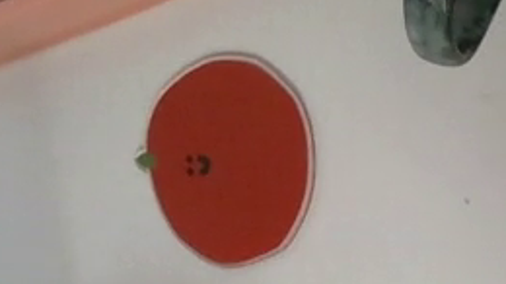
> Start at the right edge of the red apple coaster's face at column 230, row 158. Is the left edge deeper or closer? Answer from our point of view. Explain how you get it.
Normal (right, down, forward): [-0.50, -0.03, -0.87]
Result: Deeper.
